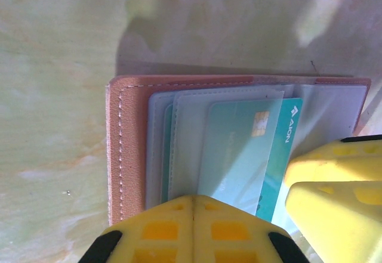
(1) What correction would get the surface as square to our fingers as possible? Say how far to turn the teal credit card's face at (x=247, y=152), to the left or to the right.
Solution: Turn it 31° left.
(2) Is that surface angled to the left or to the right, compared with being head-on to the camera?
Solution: Right.
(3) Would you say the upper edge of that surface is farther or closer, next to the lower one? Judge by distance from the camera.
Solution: Closer.
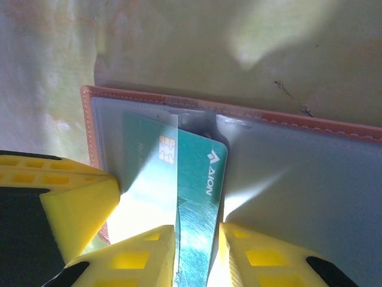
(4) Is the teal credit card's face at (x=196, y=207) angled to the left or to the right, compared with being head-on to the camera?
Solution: Left.
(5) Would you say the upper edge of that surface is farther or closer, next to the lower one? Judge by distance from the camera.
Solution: Closer.
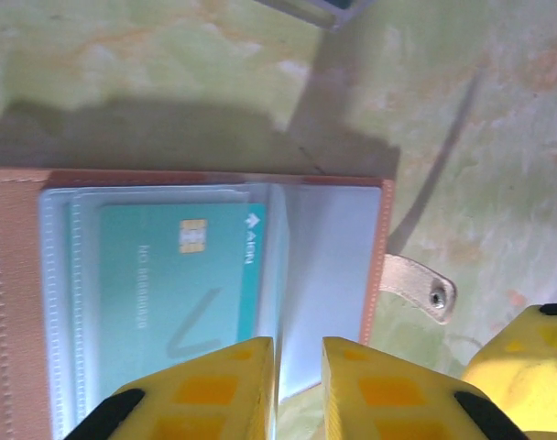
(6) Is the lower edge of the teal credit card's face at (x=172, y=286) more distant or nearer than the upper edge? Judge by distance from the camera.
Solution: More distant.
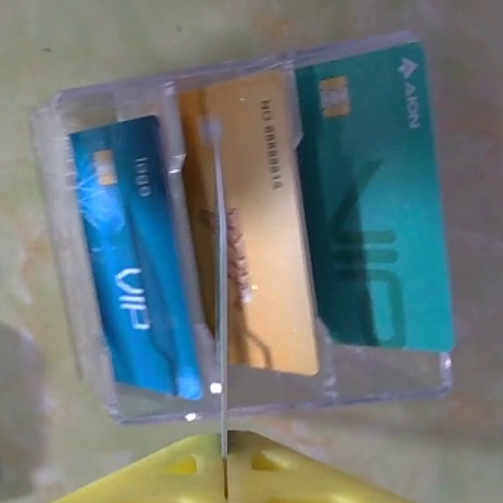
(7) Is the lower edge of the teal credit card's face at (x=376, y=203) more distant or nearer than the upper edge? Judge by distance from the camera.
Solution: More distant.
